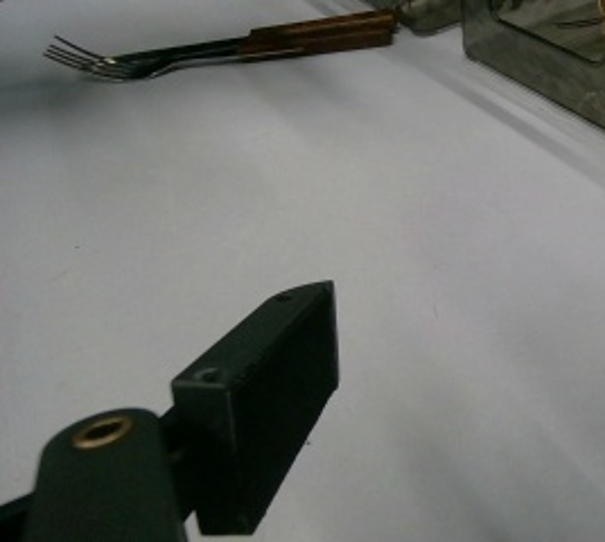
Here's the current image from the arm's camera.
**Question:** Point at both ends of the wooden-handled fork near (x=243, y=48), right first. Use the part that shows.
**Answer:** (x=397, y=26) and (x=54, y=74)

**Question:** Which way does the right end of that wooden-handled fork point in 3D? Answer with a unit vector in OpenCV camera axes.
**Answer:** (0.94, -0.16, -0.29)

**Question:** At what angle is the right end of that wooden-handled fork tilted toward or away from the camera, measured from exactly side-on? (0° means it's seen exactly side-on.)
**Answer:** 19° toward the camera

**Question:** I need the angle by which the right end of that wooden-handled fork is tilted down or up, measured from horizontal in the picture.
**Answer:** 8° up

